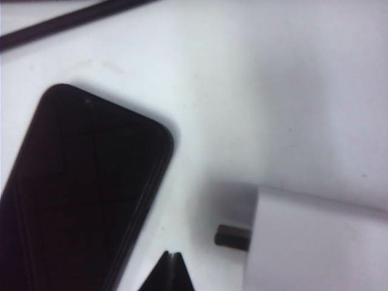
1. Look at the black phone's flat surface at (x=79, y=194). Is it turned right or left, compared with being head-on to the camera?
left
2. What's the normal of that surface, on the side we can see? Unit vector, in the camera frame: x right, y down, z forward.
[-0.20, -0.04, -0.98]
